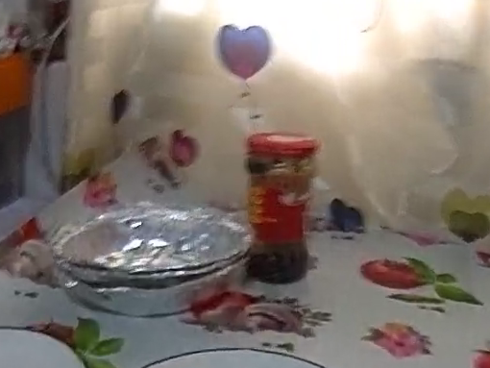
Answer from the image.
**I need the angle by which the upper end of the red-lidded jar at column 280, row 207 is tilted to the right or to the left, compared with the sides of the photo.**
0 degrees

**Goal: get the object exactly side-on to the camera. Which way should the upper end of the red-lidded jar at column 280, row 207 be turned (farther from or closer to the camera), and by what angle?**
turn it farther from the camera by 18 degrees

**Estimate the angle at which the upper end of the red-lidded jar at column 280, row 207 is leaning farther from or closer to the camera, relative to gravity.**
farther from the camera by 1 degree

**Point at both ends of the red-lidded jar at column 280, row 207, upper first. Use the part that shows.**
column 279, row 133 and column 279, row 283

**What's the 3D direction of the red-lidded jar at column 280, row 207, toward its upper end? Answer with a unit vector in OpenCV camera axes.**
[-0.02, -0.96, -0.26]

